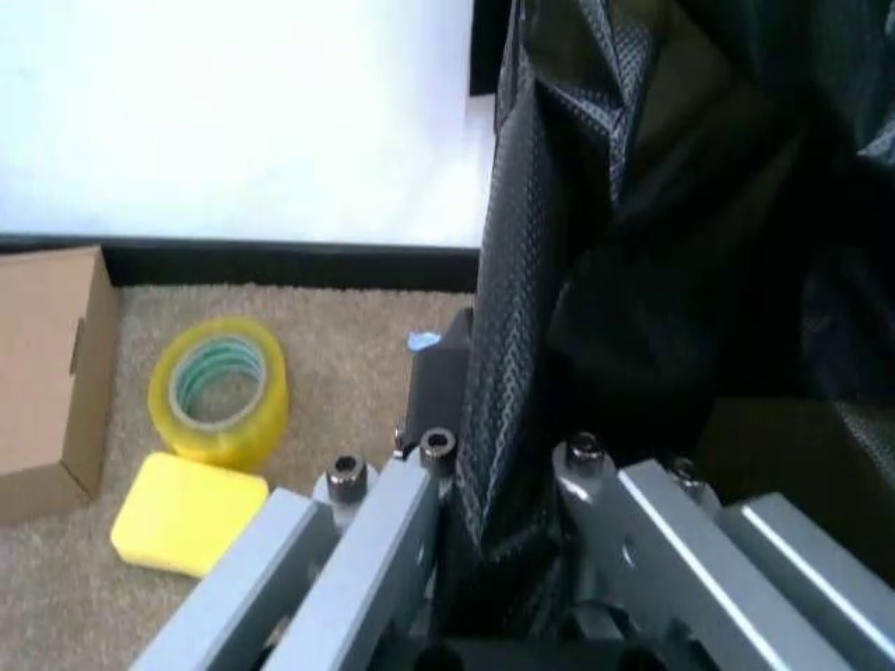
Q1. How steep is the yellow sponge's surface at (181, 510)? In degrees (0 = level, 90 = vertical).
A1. 90 degrees.

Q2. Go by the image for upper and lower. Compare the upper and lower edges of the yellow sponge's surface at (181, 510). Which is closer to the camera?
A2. Lower.

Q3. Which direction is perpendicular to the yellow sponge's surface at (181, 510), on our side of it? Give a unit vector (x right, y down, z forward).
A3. (0.09, -0.66, -0.75)

